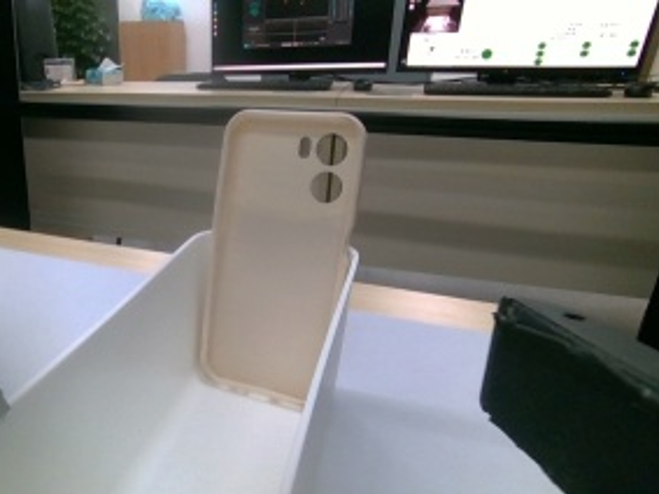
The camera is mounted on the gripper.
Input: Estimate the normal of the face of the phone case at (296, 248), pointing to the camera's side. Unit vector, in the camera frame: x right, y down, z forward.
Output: (-0.14, 0.07, -0.99)
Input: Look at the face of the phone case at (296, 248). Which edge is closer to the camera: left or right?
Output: Right
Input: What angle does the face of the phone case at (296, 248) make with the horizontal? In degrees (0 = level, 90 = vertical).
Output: 74 deg
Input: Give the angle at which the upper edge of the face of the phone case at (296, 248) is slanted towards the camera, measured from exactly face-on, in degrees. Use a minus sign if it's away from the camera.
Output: 4
